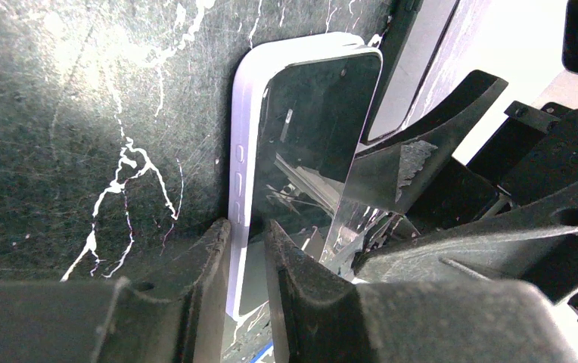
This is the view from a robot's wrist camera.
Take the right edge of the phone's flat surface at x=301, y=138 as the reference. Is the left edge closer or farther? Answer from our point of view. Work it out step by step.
Normal (right, down, forward): (0.69, 0.48, -0.55)
Result: Closer.

